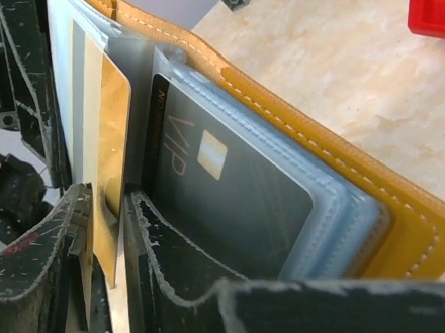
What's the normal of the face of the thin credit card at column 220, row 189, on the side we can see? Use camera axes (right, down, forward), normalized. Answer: (-0.73, 0.32, -0.61)
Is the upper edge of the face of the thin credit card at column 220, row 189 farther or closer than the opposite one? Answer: Closer.
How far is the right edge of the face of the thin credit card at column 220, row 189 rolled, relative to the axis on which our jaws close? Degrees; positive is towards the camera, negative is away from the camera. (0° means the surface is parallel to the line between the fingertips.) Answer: 59
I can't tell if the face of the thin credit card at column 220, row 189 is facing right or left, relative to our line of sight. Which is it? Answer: Left.
